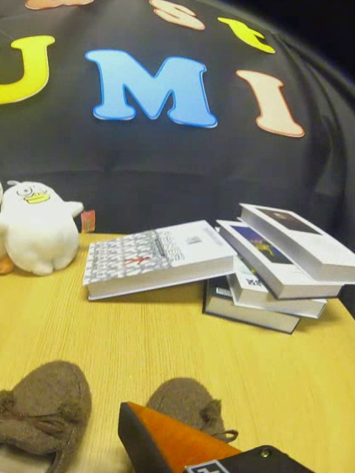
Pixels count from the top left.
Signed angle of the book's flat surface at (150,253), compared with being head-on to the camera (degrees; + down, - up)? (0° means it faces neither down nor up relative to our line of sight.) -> -63
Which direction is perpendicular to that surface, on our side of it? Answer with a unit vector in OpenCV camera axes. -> x=-0.16, y=-0.90, z=-0.40
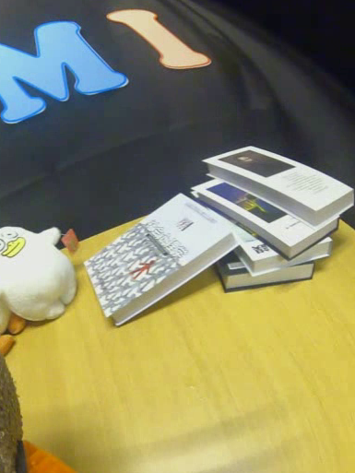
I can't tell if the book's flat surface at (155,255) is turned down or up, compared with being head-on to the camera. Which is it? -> Up.
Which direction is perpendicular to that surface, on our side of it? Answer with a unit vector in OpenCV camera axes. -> x=-0.42, y=-0.67, z=-0.61
